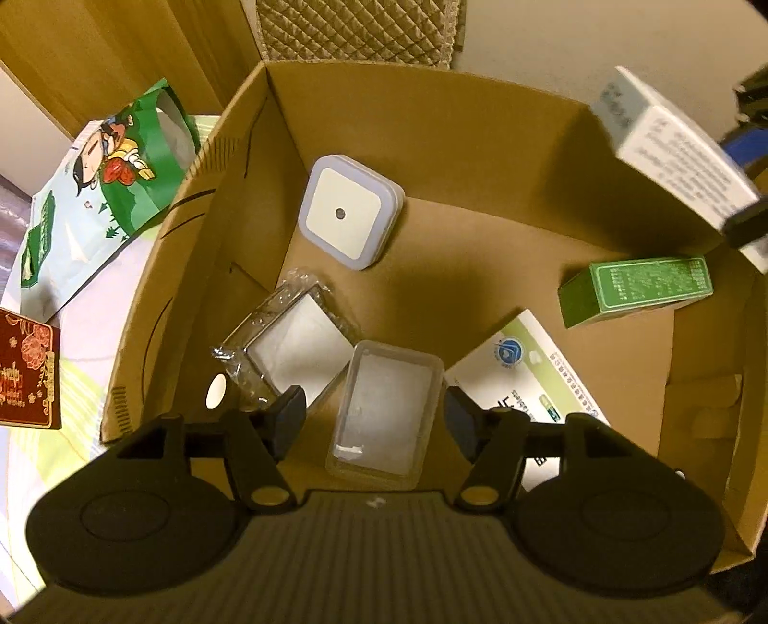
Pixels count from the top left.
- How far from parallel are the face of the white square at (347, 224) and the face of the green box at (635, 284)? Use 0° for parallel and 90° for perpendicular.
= 43 degrees
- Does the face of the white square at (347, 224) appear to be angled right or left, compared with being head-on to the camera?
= left
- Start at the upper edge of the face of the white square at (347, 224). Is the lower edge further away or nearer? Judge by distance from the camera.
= further away
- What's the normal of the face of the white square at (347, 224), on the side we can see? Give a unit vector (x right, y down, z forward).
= (-0.33, 0.48, -0.81)
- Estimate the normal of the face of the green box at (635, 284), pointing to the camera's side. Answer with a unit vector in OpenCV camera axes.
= (-0.08, -0.19, -0.98)
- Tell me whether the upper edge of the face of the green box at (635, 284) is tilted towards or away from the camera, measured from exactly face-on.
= away
